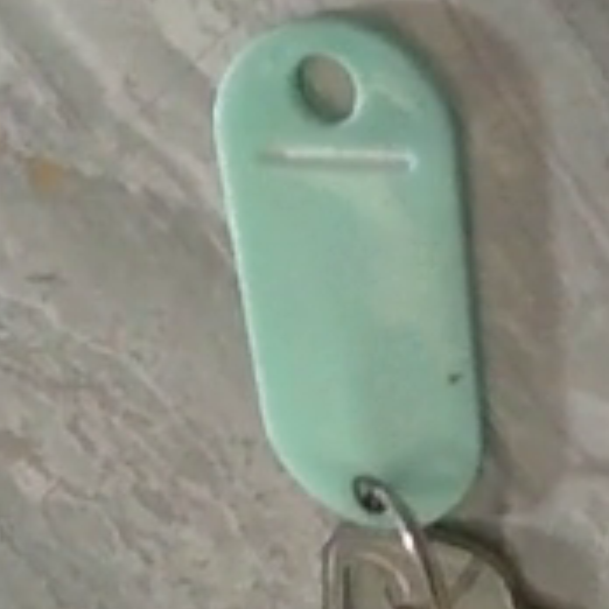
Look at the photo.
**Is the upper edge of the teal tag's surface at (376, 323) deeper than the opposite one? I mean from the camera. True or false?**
false

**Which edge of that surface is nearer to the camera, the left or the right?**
the right edge

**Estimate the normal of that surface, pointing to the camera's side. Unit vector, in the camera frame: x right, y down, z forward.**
(-0.45, 0.43, -0.79)

